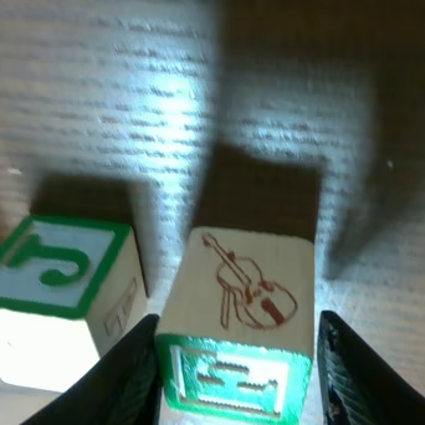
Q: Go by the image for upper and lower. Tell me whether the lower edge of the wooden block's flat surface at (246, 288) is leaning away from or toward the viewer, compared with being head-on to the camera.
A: toward
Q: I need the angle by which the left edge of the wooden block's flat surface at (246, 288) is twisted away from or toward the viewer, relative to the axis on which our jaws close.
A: 0°
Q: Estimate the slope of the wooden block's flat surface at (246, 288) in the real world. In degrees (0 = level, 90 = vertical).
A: 87°
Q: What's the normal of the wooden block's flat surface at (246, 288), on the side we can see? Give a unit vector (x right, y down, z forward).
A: [-0.04, -0.75, -0.66]
